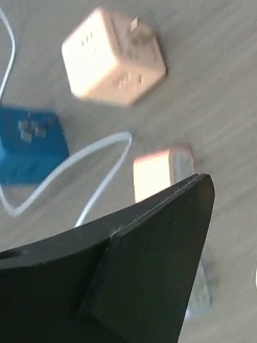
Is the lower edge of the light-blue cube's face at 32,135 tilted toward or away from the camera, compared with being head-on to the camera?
Toward the camera
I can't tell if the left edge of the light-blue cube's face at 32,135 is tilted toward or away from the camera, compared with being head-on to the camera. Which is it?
Toward the camera
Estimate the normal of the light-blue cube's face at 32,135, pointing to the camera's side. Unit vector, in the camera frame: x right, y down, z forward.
x=0.52, y=-0.47, z=-0.72
